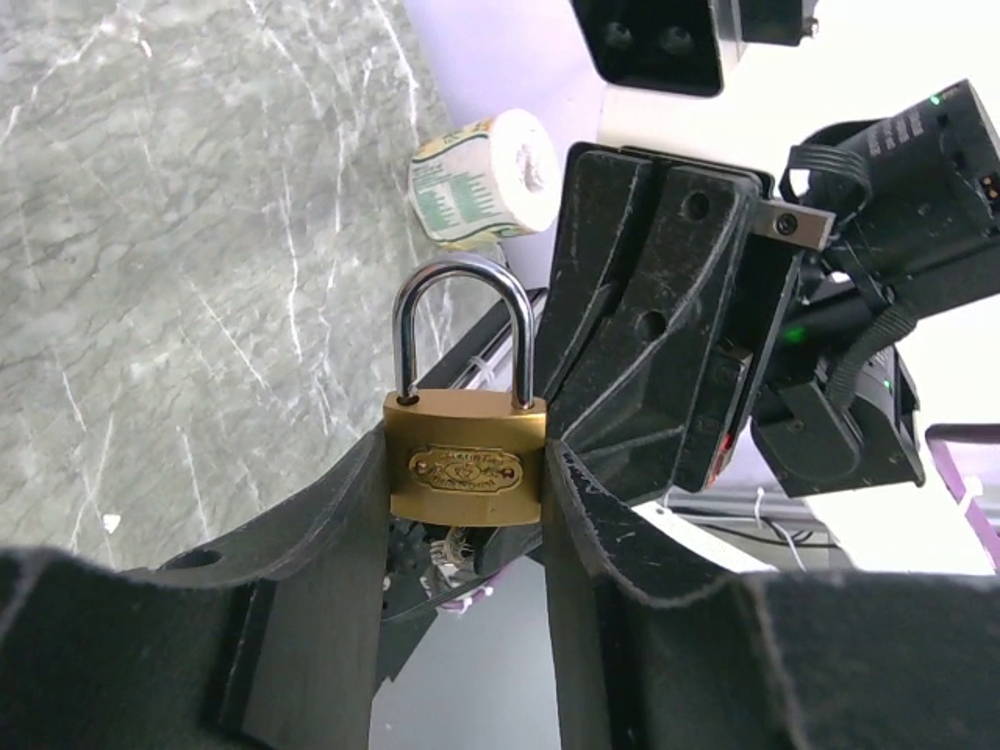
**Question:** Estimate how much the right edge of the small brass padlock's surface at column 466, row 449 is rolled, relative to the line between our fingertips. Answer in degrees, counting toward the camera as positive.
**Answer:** 1

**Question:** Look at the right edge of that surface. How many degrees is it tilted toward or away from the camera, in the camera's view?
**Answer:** 5° toward

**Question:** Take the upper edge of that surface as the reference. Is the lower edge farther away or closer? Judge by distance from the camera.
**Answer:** farther away

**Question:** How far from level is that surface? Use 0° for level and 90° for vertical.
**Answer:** 60°

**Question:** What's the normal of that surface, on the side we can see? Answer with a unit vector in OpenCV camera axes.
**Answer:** (-0.03, 0.31, -0.95)

